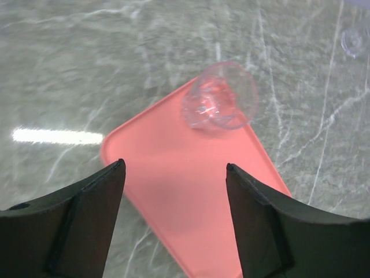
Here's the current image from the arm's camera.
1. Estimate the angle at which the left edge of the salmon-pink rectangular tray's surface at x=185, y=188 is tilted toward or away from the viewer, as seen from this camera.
Toward the viewer by 21 degrees.
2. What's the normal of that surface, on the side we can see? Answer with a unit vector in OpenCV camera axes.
[0.35, -0.06, -0.94]
